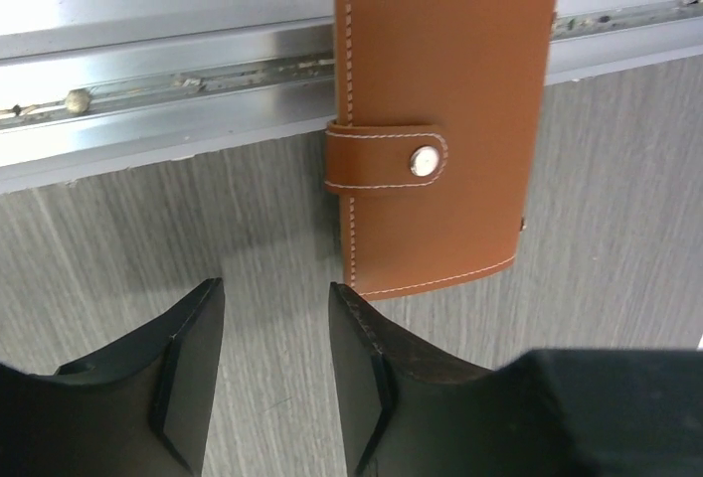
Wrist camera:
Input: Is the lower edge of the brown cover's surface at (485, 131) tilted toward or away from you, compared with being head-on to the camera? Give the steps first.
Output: Normal (right, down, forward): x=0.41, y=0.38, z=-0.83
Result: Away from me
